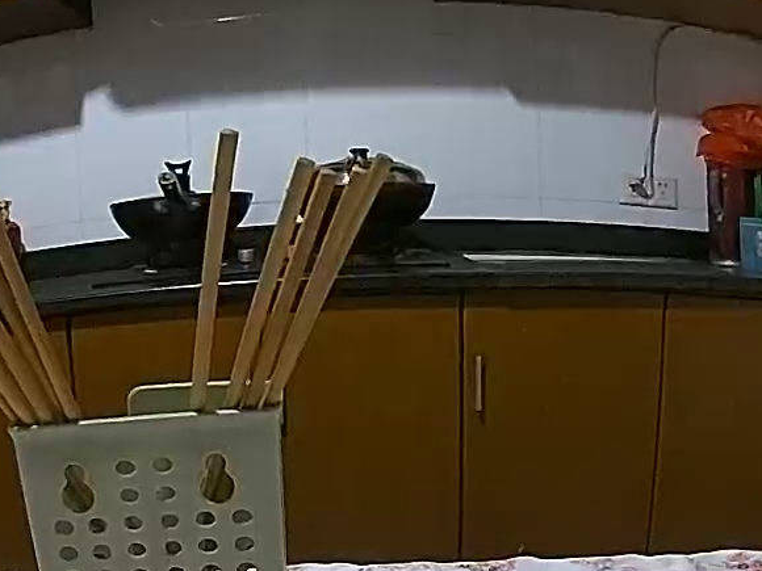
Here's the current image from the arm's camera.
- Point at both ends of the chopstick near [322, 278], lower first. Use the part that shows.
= [269, 406] and [378, 153]
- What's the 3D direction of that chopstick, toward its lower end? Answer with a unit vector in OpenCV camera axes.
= (-0.40, 0.85, 0.33)
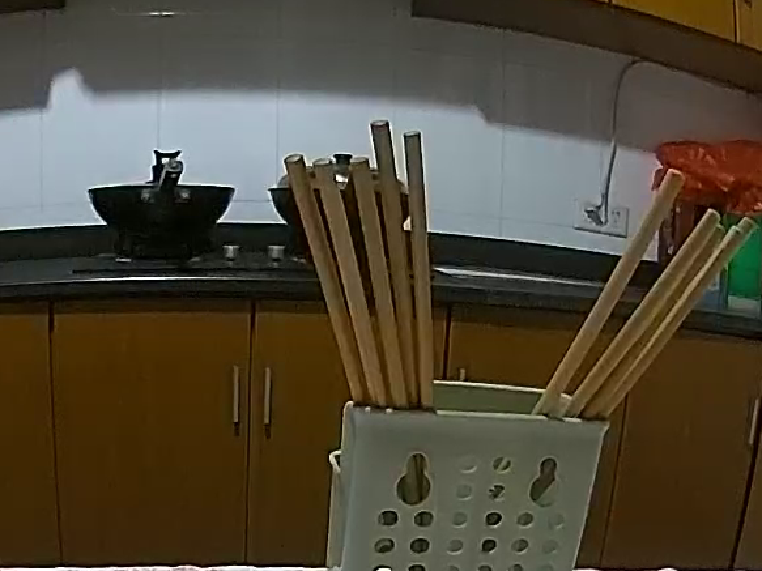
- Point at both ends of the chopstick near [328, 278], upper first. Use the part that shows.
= [292, 154] and [361, 403]
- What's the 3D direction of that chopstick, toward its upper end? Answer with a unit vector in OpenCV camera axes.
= (-0.18, -0.86, -0.48)
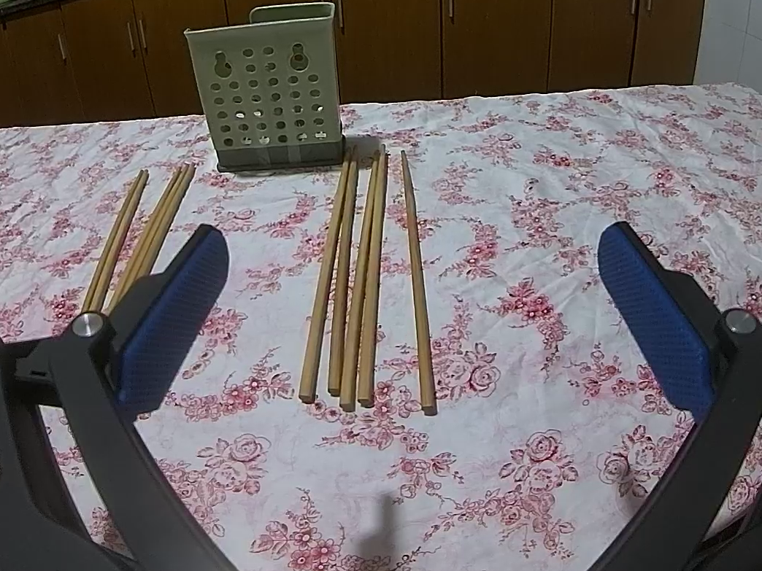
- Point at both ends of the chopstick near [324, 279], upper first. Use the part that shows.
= [348, 154] and [305, 402]
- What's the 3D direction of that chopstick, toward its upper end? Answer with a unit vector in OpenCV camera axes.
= (0.04, -0.76, 0.65)
